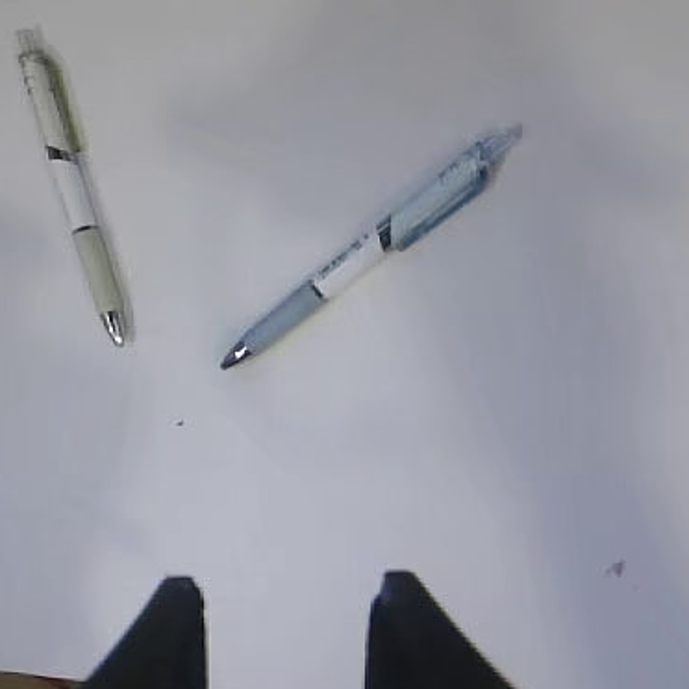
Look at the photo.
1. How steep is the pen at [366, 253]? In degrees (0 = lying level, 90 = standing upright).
1°.
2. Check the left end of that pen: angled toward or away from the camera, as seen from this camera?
Away from the camera.
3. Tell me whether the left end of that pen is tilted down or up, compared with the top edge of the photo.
Down.
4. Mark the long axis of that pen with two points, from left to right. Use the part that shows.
[220, 366] and [525, 132]
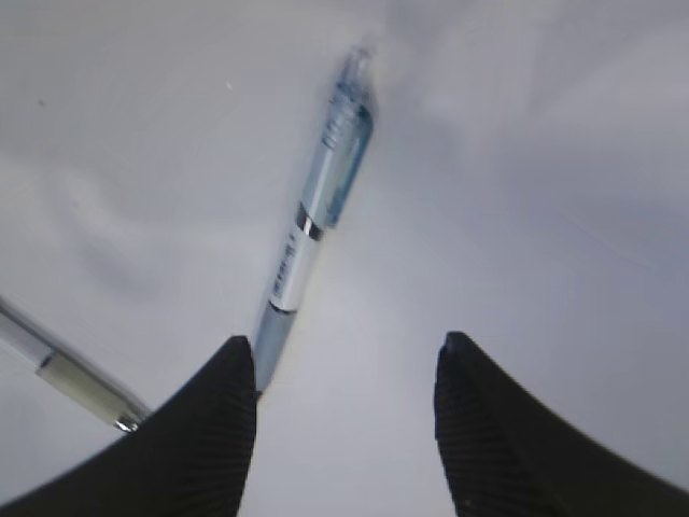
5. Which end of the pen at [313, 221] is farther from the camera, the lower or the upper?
The lower end.
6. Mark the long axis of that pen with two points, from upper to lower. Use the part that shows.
[373, 51] and [252, 390]
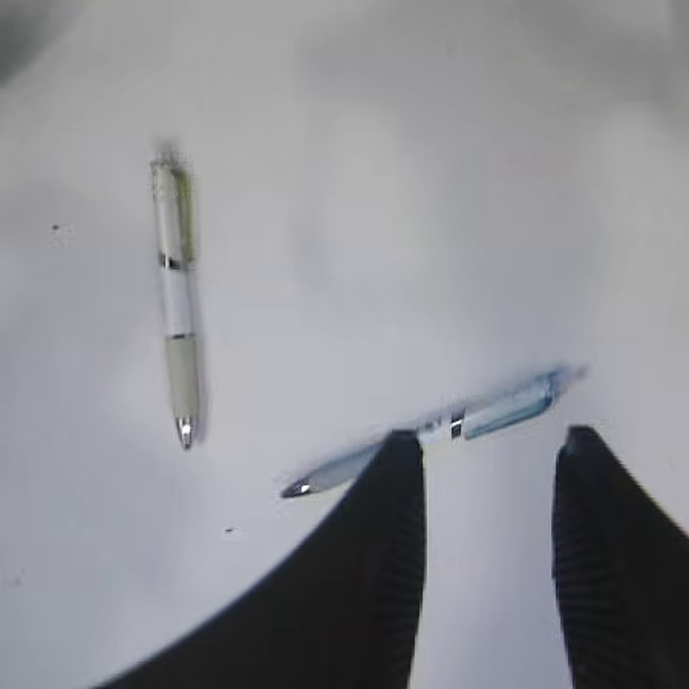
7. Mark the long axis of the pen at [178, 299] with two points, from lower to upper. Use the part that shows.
[188, 449] and [167, 149]
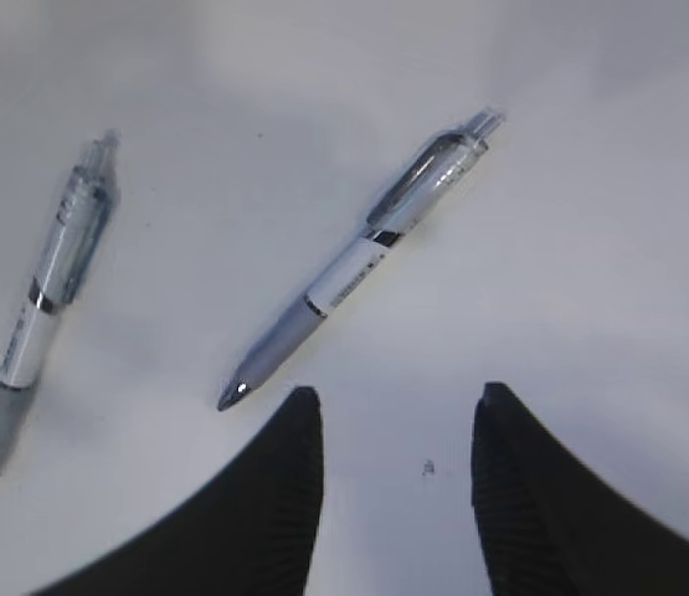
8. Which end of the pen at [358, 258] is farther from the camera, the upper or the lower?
The lower end.
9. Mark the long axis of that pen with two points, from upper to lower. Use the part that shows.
[493, 107] and [220, 411]
